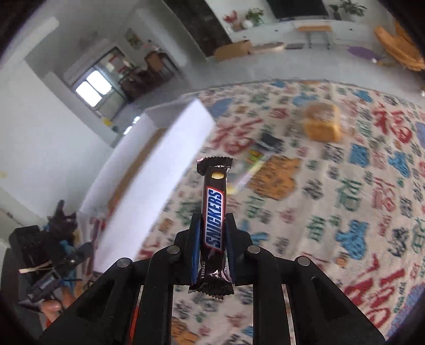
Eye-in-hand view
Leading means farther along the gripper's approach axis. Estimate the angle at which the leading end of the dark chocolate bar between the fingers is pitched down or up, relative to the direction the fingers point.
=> Up by 44 degrees
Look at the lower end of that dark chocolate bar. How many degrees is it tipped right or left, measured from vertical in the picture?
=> Left by 1 degree
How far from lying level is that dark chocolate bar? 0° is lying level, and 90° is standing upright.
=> 3 degrees
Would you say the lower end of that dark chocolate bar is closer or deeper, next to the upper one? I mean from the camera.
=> Closer
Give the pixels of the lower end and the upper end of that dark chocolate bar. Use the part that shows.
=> (x=211, y=298) and (x=215, y=157)
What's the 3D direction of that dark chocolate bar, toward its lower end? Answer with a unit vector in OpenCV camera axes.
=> x=-0.02, y=0.84, z=-0.53
